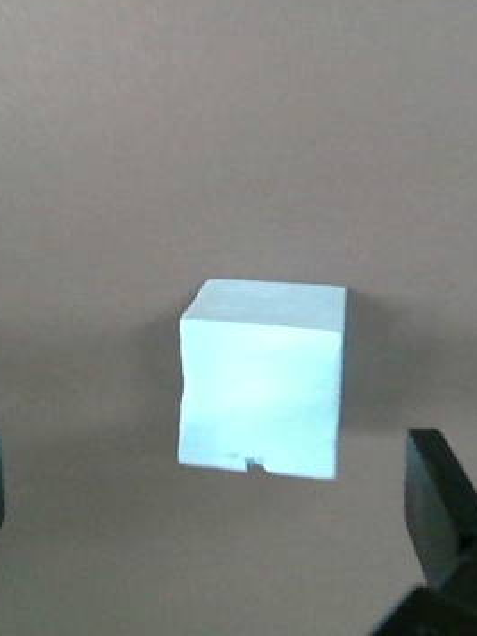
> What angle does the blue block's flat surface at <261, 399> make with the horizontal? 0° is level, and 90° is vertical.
4 deg
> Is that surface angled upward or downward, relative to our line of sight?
down
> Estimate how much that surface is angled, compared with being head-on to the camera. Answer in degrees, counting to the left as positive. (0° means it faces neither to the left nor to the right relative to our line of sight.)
9
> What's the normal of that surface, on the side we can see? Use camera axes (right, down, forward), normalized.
x=-0.18, y=0.28, z=-0.94
